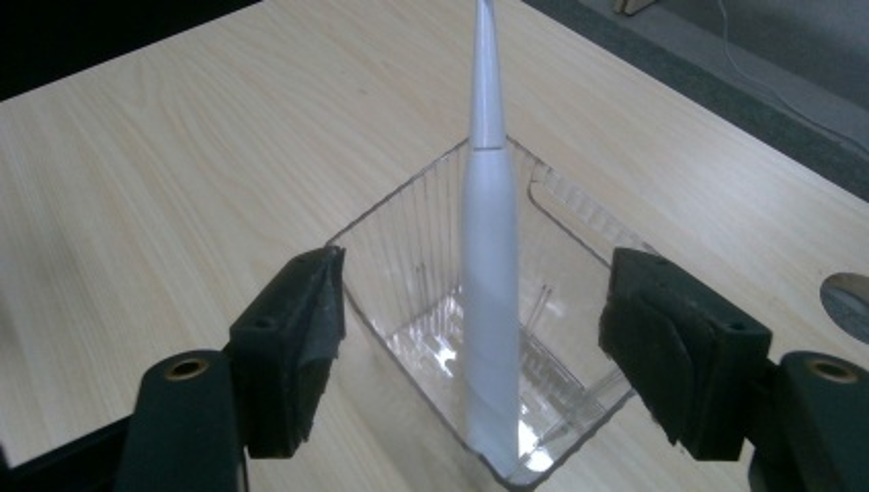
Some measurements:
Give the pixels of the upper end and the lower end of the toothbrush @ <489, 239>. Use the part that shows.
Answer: <486, 0> and <491, 476>
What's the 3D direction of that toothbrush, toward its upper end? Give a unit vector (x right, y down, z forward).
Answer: x=-0.03, y=-0.99, z=-0.12
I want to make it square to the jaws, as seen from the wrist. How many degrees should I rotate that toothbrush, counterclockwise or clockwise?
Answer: Turn it 2 degrees CW
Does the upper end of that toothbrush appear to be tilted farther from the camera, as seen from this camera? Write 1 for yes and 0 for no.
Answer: 0
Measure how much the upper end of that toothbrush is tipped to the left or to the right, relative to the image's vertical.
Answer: 1 degree left
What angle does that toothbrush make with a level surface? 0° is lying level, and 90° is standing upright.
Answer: 39 degrees
